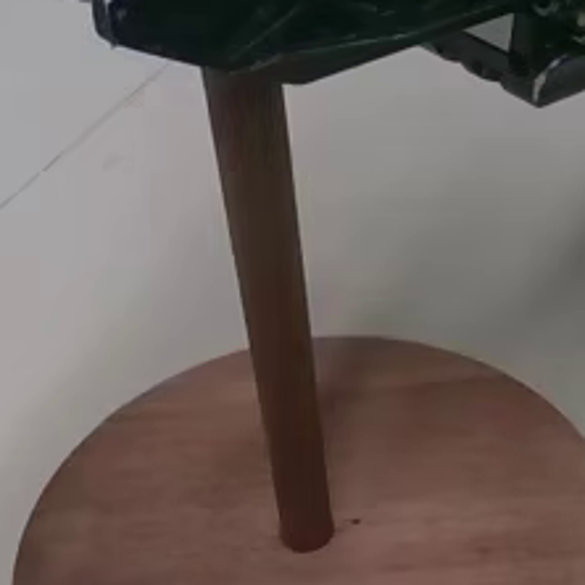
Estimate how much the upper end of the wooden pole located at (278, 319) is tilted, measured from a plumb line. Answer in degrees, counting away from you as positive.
-4
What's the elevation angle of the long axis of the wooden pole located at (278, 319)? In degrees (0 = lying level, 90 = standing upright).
85 degrees
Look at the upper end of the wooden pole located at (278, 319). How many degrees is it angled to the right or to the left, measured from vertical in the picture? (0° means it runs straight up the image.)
Left by 8 degrees
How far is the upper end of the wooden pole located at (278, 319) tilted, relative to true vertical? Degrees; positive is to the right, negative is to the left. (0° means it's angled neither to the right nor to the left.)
2
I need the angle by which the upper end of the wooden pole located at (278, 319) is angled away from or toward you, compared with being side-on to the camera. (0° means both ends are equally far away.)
Toward by 44 degrees
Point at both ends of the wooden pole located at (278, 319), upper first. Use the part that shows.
(243, 66) and (309, 552)
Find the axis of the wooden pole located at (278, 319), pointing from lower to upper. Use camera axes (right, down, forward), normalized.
x=-0.09, y=-0.76, z=-0.65
